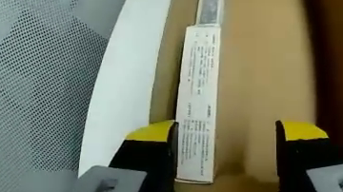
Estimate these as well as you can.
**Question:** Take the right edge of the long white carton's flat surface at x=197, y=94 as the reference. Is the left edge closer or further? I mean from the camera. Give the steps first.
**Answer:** Normal (right, down, forward): x=-0.32, y=-0.20, z=-0.93
Result: further

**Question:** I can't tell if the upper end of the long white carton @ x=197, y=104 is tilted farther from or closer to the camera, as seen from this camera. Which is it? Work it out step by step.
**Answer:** Ends: upper x=202, y=24; lower x=195, y=182
Axis, lower to upper (right, down, forward): x=0.10, y=-0.98, z=0.18
Result: farther

